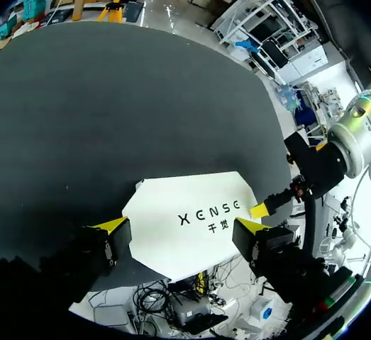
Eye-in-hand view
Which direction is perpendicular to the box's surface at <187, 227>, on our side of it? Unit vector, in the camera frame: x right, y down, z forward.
x=0.45, y=-0.40, z=-0.80
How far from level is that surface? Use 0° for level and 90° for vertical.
13°
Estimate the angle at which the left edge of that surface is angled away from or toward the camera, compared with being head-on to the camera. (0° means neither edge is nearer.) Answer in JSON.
{"direction": "toward", "degrees": 28}
